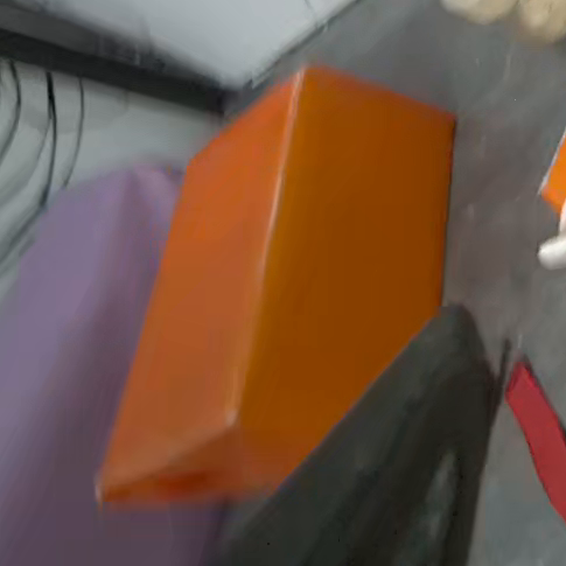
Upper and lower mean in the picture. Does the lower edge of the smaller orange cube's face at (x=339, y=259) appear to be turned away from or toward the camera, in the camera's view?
Toward the camera.
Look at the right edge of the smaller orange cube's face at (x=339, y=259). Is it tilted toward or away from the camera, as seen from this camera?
Away from the camera.
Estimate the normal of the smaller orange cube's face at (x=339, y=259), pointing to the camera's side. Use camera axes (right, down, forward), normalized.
x=0.45, y=-0.22, z=-0.86
